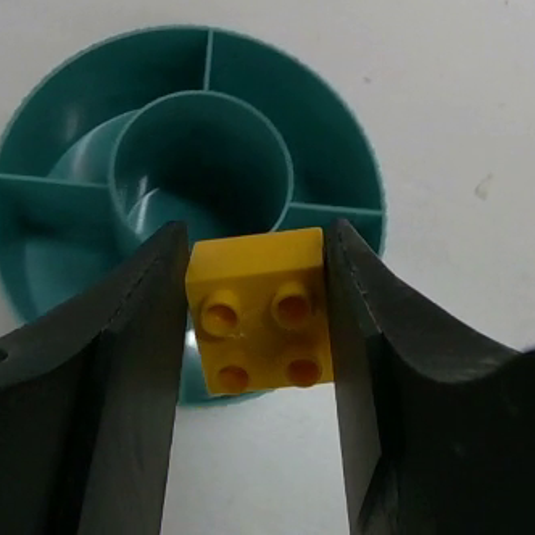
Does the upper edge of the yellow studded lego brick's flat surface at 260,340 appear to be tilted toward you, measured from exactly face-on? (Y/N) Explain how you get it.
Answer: Normal (right, down, forward): x=-0.01, y=0.42, z=-0.91
Result: Y
